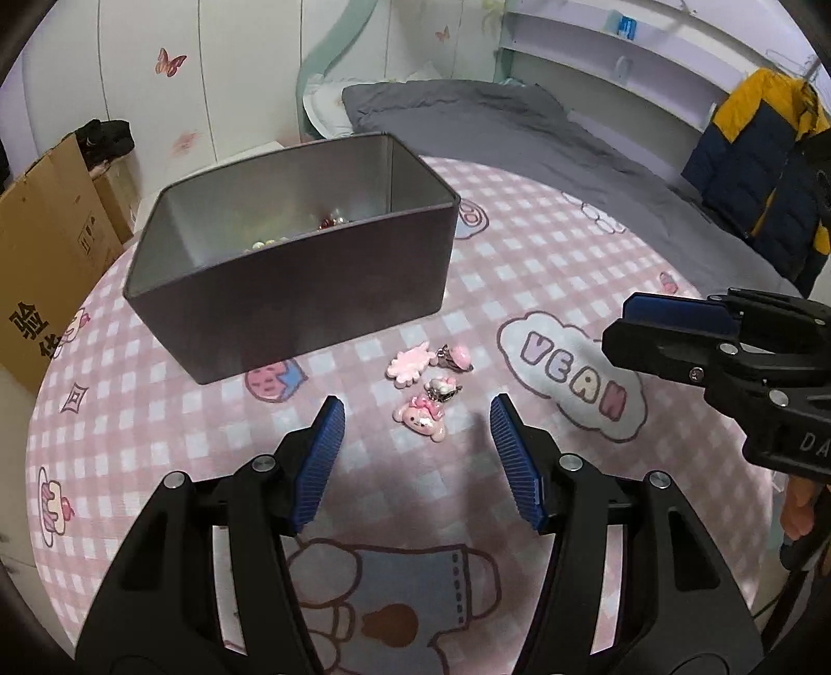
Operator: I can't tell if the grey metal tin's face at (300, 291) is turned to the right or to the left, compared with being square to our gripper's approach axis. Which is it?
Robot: Right
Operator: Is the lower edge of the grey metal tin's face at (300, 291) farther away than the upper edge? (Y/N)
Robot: Y
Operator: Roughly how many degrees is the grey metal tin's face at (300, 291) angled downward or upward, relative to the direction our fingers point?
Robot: Down by 38°
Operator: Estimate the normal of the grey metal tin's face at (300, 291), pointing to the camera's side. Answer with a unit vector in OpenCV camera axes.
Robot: x=0.40, y=0.77, z=-0.50
